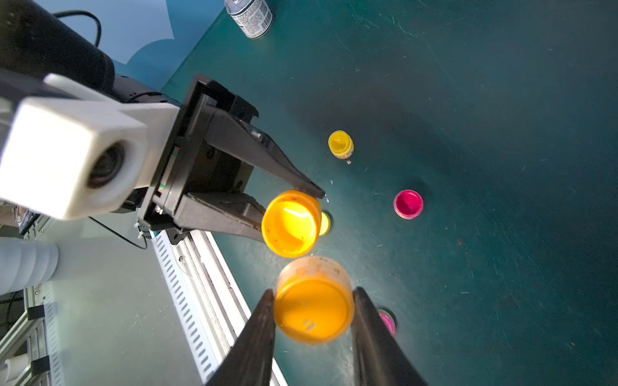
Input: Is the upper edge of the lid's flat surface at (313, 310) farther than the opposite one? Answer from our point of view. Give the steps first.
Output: Normal (right, down, forward): (-0.01, 0.34, -0.94)
Result: No.
